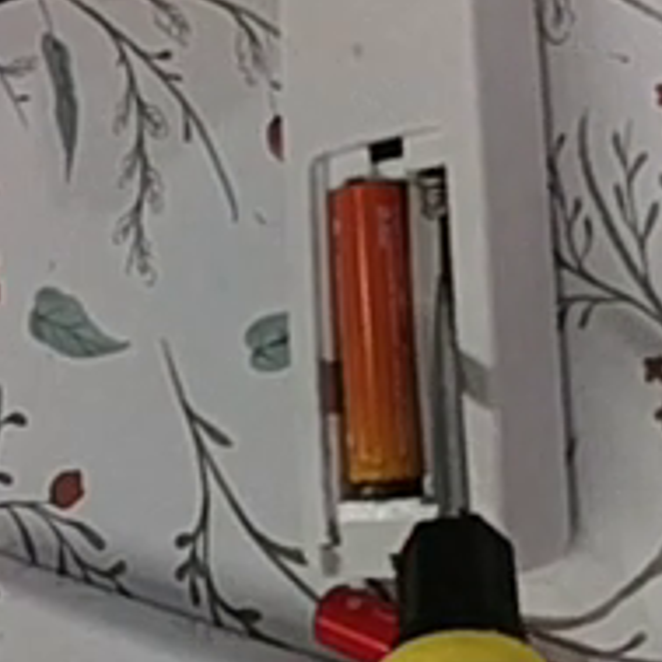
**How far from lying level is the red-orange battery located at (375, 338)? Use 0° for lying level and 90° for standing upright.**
0°.

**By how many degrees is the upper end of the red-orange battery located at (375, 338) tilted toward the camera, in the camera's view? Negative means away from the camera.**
-8

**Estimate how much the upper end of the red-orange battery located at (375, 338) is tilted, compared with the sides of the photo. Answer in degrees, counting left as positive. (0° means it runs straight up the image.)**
5

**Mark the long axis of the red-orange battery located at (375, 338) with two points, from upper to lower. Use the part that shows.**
(363, 179) and (389, 496)

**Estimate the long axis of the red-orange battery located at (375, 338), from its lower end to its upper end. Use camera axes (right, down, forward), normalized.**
x=-0.08, y=-0.99, z=0.15

